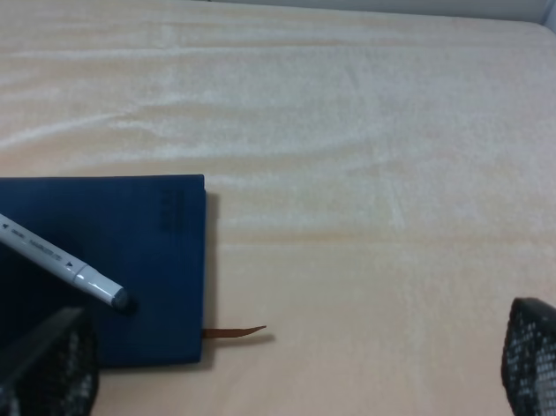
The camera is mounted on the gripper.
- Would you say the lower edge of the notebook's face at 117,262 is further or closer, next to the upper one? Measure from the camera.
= Closer.
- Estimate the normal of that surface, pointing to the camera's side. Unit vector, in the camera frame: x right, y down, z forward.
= x=0.06, y=-0.60, z=-0.80
